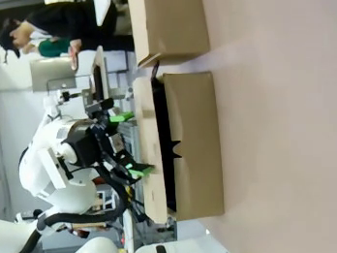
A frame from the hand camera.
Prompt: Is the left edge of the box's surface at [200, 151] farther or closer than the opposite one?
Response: Closer.

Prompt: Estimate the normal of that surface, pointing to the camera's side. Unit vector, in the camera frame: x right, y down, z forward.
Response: (0.28, -0.02, -0.96)

